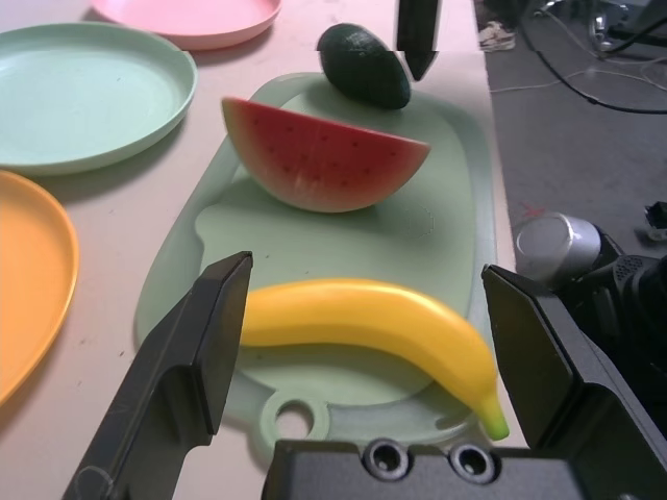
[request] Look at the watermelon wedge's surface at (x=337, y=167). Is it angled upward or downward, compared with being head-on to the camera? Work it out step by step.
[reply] Normal (right, down, forward): x=-0.11, y=0.54, z=-0.84
Result: downward
